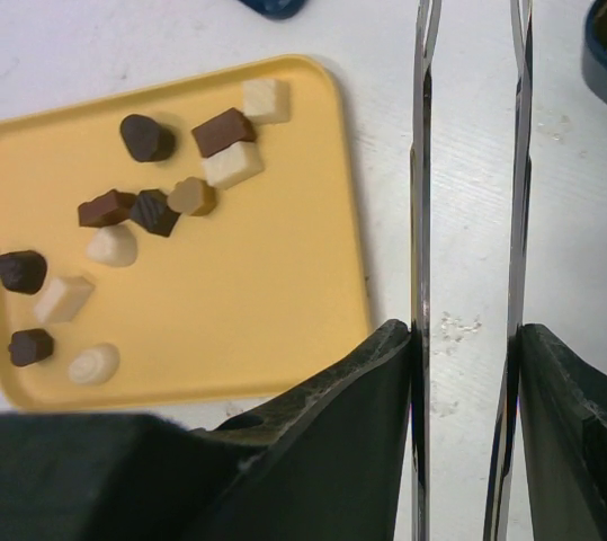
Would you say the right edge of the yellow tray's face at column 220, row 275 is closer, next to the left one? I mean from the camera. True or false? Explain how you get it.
Normal (right, down, forward): (-0.49, 0.05, -0.87)
Result: True.
